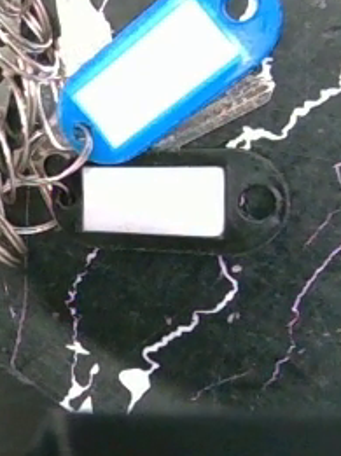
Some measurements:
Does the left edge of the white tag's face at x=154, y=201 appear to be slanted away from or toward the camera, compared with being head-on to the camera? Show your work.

Normal (right, down, forward): x=-0.24, y=0.22, z=-0.94
Result: away from the camera

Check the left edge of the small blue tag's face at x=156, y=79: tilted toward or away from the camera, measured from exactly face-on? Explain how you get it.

Normal (right, down, forward): x=-0.20, y=0.22, z=-0.96
Result: away from the camera

